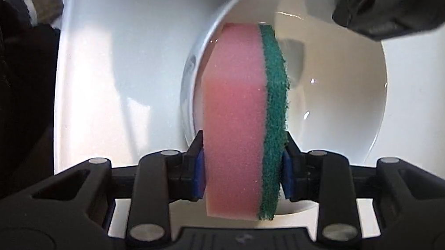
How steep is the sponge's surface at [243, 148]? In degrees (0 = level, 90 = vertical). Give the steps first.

Normal (right, down, forward): (-0.15, 0.34, -0.93)
Up: (0.35, 0.22, -0.91)
Result: 30°.

